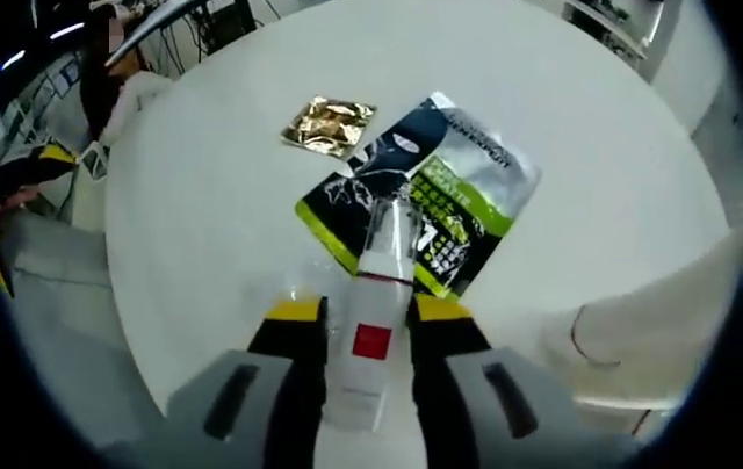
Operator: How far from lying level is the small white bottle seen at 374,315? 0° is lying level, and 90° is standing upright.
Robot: 1 degree
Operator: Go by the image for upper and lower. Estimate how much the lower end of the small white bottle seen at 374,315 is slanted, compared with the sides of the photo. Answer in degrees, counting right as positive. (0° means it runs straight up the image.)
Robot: -14
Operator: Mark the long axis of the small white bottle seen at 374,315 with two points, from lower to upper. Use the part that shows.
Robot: 343,427 and 400,198
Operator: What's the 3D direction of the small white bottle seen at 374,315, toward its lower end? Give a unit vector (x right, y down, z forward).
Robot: [-0.22, 0.91, -0.34]
